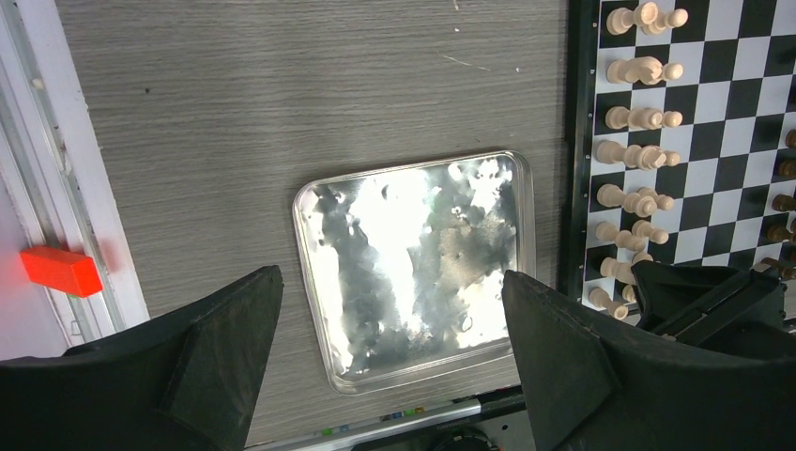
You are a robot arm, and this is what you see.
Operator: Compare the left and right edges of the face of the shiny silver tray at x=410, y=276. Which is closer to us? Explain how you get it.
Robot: Normal (right, down, forward): [0.23, 0.28, -0.93]
Result: The left edge
